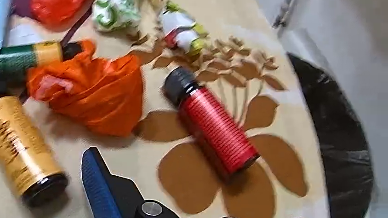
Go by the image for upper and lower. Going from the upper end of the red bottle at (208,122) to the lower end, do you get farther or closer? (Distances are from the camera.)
closer

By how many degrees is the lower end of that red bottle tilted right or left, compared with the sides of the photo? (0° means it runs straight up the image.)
right by 37 degrees

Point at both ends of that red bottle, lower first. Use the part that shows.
(243,171) and (169,74)

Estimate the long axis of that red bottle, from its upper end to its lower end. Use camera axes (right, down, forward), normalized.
[0.61, 0.72, -0.33]

